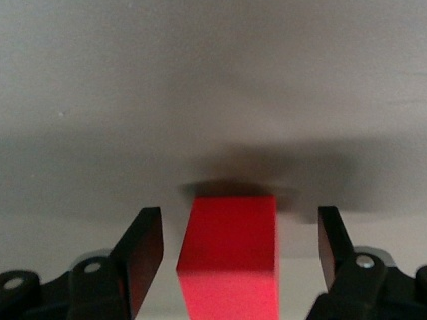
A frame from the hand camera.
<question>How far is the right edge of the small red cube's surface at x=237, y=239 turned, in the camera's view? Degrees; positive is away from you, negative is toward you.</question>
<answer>-7</answer>
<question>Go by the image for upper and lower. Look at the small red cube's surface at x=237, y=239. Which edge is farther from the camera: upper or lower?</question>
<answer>The upper edge</answer>
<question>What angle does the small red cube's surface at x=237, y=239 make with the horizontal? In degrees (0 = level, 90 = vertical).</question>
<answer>88 deg</answer>
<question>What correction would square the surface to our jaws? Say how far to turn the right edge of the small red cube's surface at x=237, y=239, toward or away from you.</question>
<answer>Turn it 3 deg away from me</answer>
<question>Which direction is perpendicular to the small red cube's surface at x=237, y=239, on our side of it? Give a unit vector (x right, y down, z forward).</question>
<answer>x=-0.13, y=-0.74, z=-0.66</answer>
